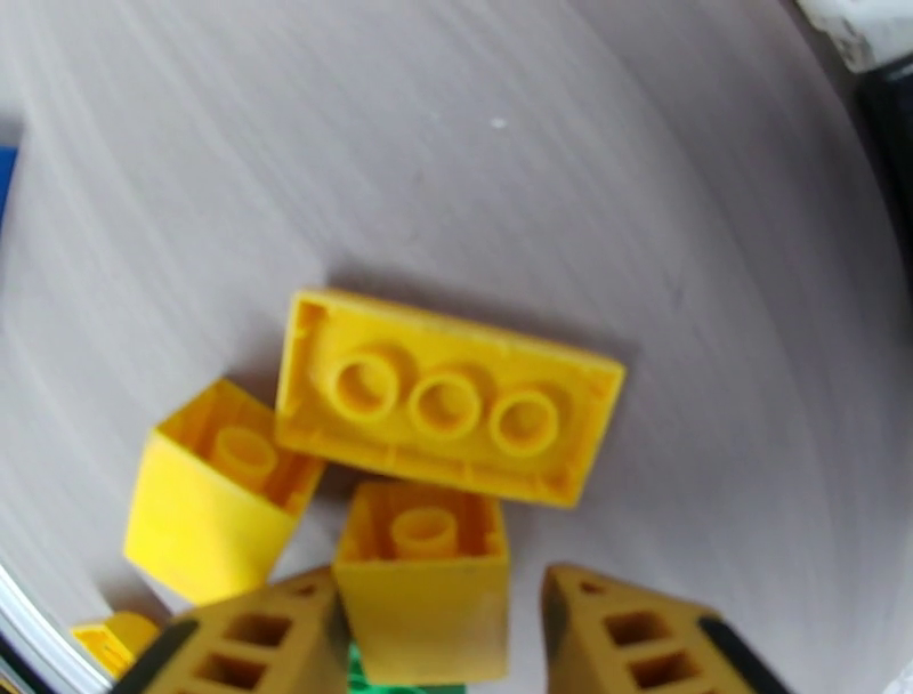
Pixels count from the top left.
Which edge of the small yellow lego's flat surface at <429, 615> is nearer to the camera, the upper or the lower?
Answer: the upper edge
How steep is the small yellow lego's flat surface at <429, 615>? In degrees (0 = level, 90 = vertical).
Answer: 2 deg
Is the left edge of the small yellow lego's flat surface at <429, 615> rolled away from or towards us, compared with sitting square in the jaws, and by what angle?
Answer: 1 deg towards us
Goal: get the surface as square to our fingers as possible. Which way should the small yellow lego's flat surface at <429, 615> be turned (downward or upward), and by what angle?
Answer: turn it 14 deg downward
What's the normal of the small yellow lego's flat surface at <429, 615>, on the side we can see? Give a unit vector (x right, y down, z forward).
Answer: [0.01, 0.22, -0.98]
